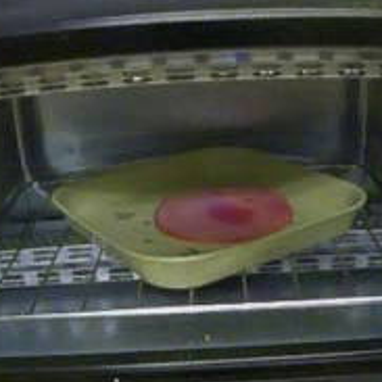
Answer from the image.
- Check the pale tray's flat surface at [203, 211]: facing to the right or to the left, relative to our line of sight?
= Left
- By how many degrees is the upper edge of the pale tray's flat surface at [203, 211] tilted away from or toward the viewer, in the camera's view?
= Away by 63 deg
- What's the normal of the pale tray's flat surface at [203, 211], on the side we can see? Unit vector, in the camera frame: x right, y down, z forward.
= (-0.08, -0.90, -0.42)
